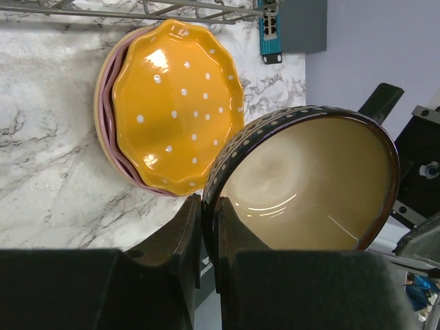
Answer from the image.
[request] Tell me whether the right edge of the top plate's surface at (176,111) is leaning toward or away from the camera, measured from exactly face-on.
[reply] Away.
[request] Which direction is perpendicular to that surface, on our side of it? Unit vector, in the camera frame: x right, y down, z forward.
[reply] (0.74, 0.14, -0.65)
